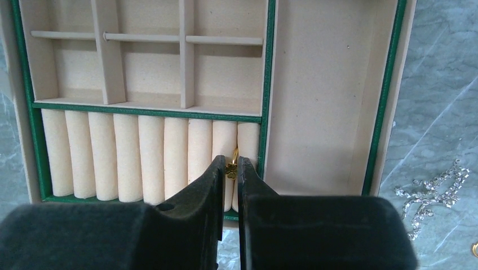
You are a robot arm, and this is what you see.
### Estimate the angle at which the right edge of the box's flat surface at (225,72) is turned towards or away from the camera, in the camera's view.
Towards by 9 deg

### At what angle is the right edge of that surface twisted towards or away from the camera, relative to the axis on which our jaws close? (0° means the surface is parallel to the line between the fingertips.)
Towards by 4 deg

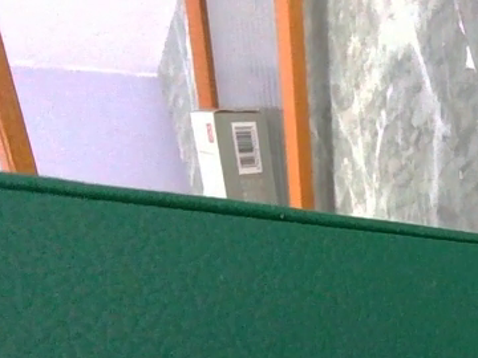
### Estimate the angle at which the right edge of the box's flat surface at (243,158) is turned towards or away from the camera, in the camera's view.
Away by 16 deg

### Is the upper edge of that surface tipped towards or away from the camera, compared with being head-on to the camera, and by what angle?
Towards by 2 deg

